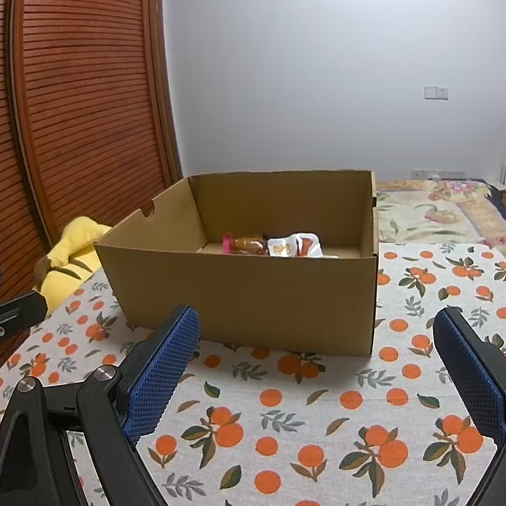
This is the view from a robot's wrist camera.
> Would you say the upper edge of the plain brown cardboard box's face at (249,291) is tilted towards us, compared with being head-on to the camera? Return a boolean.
true
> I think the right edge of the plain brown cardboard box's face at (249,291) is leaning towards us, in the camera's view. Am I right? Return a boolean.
true
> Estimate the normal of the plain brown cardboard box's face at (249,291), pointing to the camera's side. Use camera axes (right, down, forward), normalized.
[-0.31, 0.56, -0.77]
